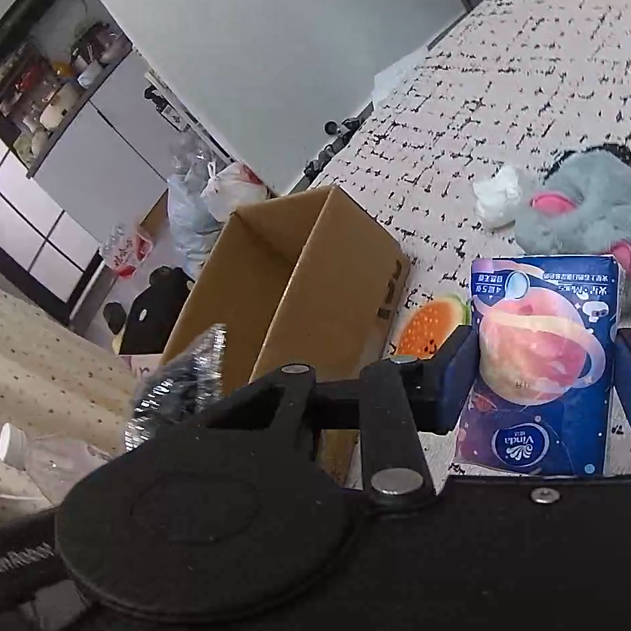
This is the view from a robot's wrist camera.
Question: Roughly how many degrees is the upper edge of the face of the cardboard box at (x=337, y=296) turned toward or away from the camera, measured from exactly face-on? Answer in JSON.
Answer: {"direction": "away", "degrees": 3}

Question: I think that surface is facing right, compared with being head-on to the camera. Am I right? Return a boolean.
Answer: True

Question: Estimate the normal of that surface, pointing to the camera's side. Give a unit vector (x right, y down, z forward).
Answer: (0.59, -0.01, -0.81)

